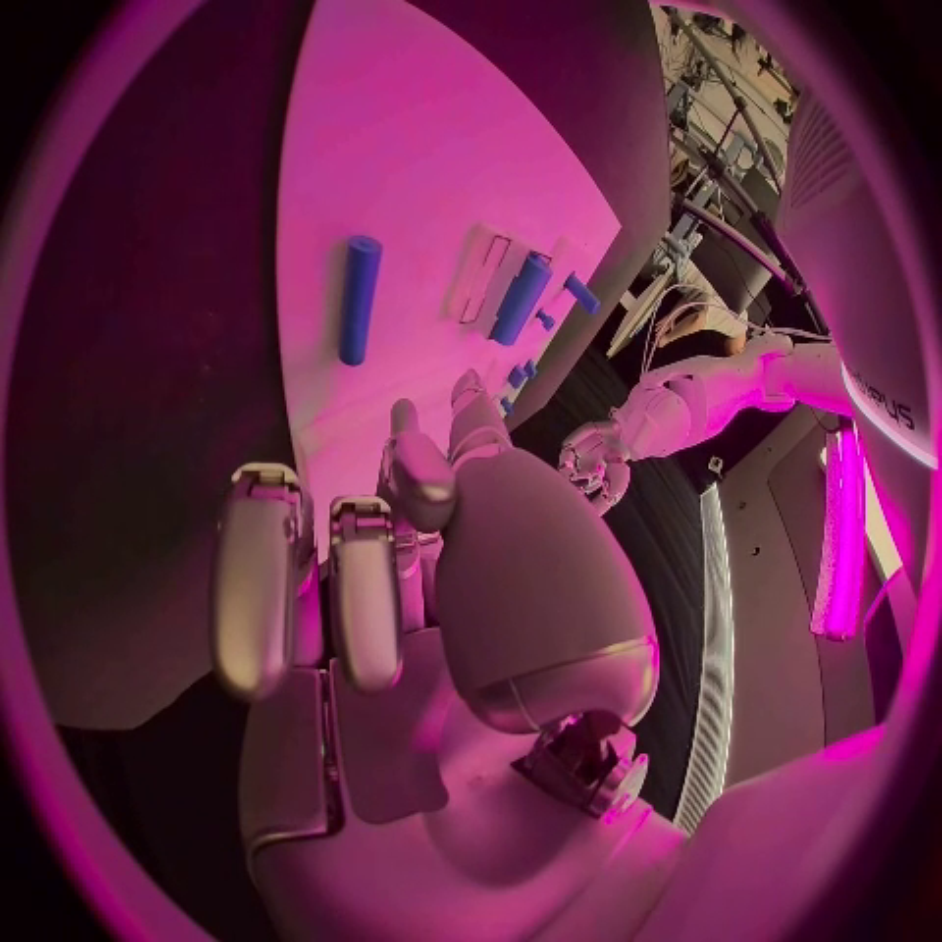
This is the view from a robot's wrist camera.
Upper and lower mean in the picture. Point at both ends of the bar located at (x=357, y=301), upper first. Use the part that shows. (x=367, y=236) and (x=350, y=365)
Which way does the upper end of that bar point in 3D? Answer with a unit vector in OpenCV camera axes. [0.40, -0.53, -0.74]
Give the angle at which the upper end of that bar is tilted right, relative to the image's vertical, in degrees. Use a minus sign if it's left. 8
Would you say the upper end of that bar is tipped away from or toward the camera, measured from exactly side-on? Toward.
